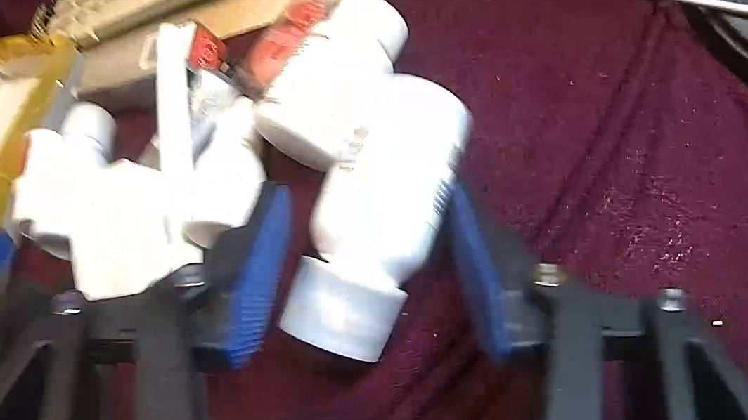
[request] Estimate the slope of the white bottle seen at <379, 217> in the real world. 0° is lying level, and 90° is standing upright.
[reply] 6 deg
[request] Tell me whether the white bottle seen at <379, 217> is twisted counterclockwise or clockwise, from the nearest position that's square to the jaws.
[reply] Clockwise
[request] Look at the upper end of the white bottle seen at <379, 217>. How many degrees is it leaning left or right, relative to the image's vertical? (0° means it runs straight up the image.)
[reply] Right by 22 deg
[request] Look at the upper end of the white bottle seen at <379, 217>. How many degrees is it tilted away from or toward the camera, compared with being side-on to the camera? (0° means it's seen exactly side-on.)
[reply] Away from the camera by 6 deg
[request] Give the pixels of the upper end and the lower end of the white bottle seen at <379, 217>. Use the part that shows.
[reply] <432, 82> and <322, 349>
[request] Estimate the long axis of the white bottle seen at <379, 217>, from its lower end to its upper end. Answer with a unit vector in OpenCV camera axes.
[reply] (0.37, -0.92, 0.10)
